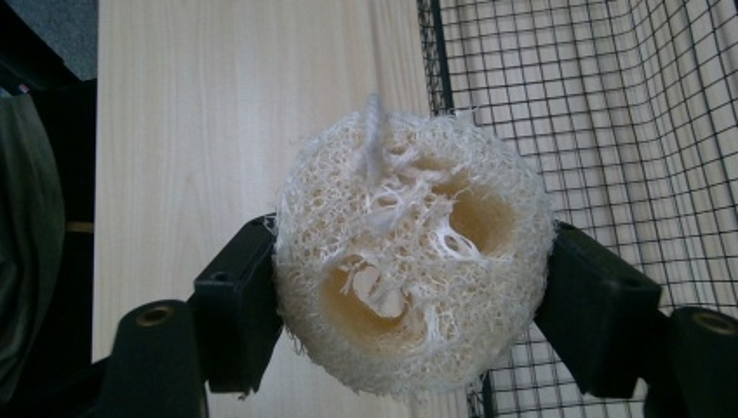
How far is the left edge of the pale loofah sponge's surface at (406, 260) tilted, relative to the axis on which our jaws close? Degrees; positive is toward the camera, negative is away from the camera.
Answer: 0
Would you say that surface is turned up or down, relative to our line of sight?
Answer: Down
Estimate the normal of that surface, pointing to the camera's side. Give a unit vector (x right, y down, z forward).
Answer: x=0.00, y=0.10, z=-1.00
